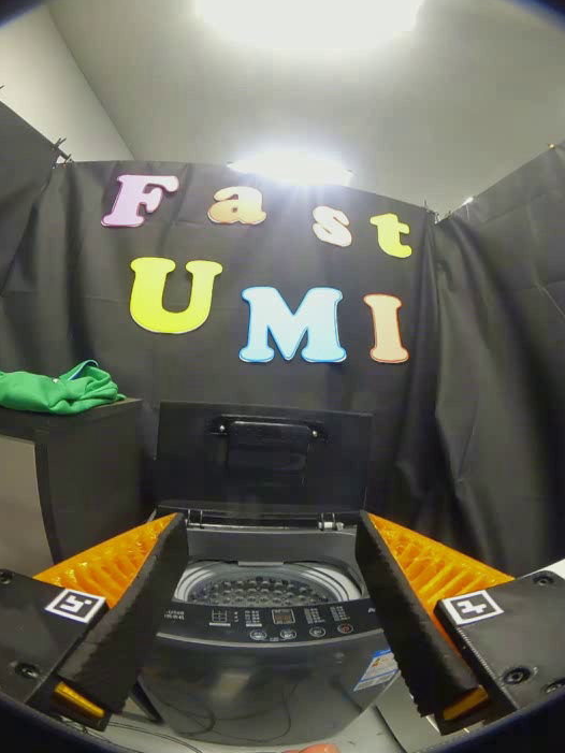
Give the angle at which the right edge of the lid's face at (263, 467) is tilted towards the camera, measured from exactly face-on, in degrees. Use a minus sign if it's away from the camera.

-6

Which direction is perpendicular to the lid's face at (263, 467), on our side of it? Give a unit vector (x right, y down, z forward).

[0.15, -0.08, -0.99]

